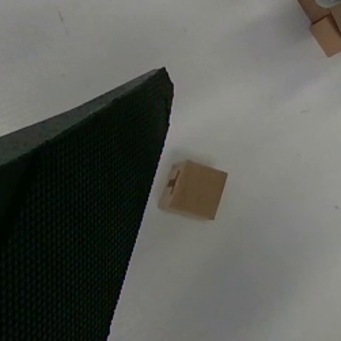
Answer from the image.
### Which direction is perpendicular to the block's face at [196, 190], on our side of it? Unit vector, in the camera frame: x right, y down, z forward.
(0.23, -0.06, -0.97)

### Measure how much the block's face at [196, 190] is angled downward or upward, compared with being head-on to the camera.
2 degrees up

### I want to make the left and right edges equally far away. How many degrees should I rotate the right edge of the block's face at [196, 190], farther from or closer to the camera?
Turn it 16 degrees closer to the camera

